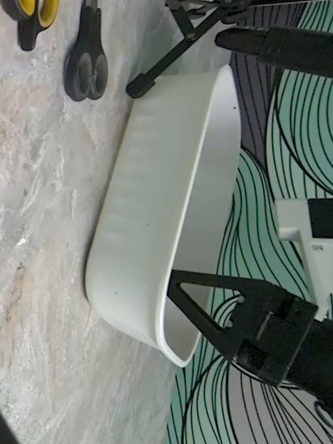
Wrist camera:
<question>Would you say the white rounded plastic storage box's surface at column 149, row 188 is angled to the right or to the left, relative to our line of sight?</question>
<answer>left</answer>
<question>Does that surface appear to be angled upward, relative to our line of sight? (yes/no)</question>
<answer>yes</answer>
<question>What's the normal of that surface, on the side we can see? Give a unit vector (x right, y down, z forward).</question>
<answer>[-0.38, -0.22, -0.90]</answer>
